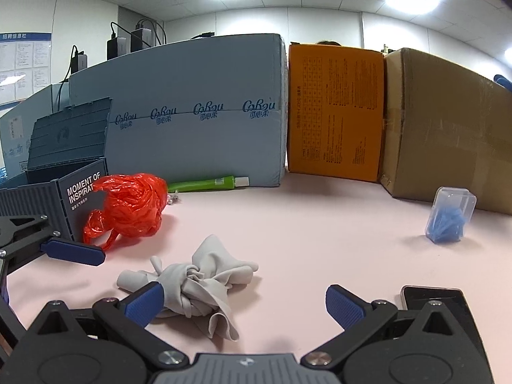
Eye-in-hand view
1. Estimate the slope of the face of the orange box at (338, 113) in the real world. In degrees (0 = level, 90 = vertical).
88°.
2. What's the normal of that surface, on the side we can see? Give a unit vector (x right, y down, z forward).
[-0.28, 0.30, -0.91]
